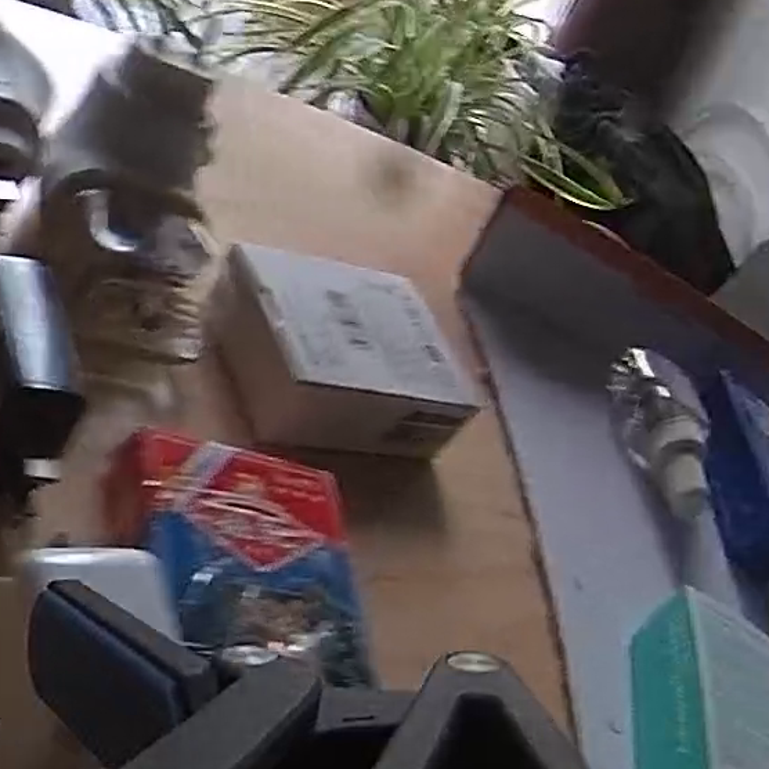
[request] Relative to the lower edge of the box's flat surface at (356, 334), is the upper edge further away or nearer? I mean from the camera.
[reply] Further away.
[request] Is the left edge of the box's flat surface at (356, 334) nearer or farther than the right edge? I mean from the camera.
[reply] Nearer.
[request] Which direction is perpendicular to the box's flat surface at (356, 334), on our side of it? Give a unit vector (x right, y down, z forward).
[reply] (0.56, -0.65, -0.51)
